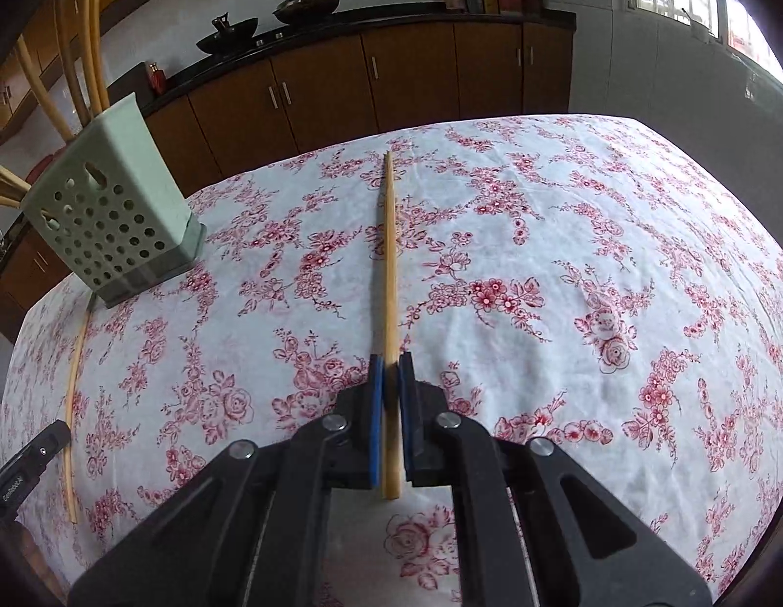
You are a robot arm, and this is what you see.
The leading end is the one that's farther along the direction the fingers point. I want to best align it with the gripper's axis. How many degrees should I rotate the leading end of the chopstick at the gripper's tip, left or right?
0°
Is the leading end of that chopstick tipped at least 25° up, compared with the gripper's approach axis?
yes
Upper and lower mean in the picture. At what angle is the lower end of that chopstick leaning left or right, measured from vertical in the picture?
1° right
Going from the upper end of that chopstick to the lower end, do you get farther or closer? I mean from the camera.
closer
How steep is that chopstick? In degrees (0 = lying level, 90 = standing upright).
1°
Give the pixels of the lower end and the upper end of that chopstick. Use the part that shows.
column 392, row 499 and column 389, row 151
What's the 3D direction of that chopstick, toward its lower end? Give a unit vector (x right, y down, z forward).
(0.01, 0.80, -0.60)
